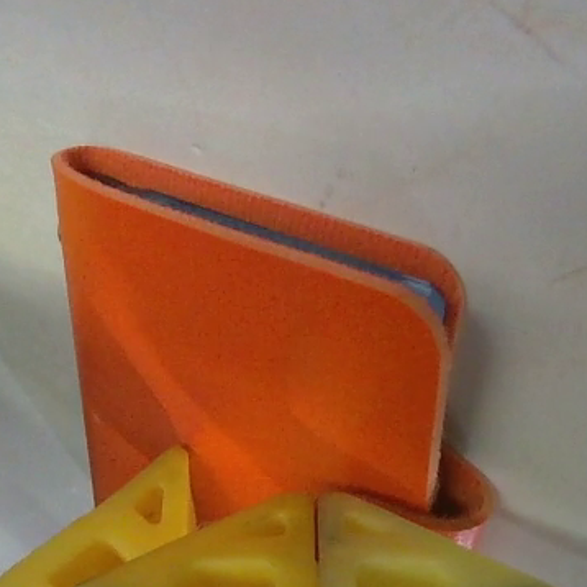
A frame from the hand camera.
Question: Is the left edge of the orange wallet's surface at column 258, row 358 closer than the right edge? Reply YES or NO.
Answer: NO

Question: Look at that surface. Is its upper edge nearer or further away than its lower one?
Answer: Nearer.

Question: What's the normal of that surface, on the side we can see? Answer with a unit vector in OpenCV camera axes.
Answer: (-0.52, 0.38, -0.77)

